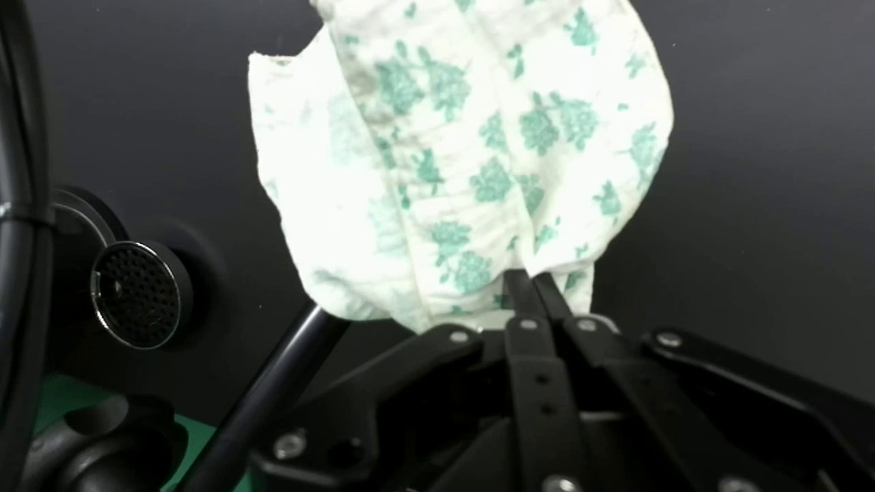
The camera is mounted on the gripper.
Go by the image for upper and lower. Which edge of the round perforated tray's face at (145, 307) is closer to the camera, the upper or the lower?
the upper edge

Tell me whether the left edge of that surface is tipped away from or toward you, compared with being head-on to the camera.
away from me

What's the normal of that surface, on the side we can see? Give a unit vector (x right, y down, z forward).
(-0.29, 0.20, -0.94)

